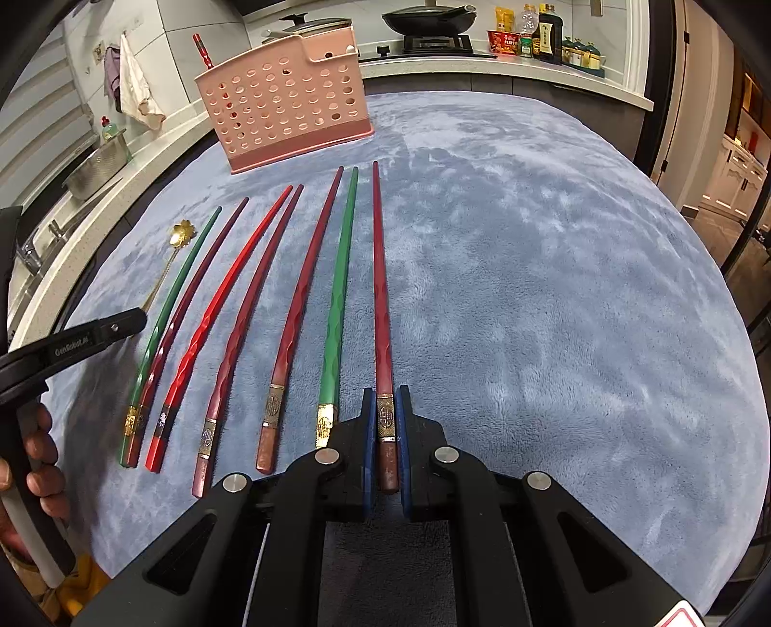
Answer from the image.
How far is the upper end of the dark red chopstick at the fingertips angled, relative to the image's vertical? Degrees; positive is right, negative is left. -2
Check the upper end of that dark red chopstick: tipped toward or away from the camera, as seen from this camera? Away.
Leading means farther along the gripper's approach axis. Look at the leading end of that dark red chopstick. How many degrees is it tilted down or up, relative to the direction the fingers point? 40° up.
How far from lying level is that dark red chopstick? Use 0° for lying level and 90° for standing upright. 1°.
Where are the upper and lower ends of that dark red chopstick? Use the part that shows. (375,161) and (389,493)
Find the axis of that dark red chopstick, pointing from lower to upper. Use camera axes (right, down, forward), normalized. [-0.04, -0.79, 0.61]
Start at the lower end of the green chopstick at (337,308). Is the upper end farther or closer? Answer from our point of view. Farther.
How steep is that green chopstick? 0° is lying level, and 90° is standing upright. 0°.
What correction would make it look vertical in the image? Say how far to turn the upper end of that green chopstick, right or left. Turn it 6° left.
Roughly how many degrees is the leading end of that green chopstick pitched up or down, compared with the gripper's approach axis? 41° up.
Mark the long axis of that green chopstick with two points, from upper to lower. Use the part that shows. (356,167) and (326,450)
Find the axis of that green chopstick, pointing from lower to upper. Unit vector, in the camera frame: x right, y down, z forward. [-0.01, -0.81, 0.59]
